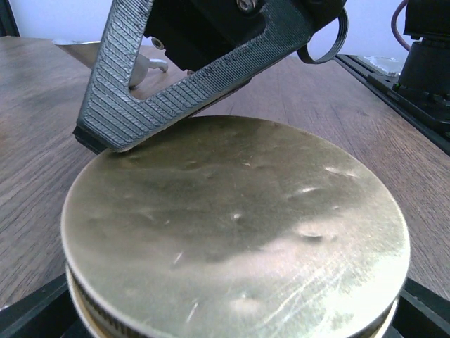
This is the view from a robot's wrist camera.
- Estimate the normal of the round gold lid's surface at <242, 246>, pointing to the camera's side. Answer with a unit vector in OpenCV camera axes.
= [0.04, -0.80, -0.60]
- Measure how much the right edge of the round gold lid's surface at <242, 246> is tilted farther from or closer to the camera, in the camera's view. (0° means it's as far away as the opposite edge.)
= farther from the camera by 6°
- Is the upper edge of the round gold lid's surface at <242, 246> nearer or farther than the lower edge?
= farther
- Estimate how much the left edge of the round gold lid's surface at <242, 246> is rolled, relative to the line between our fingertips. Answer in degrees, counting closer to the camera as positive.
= 3
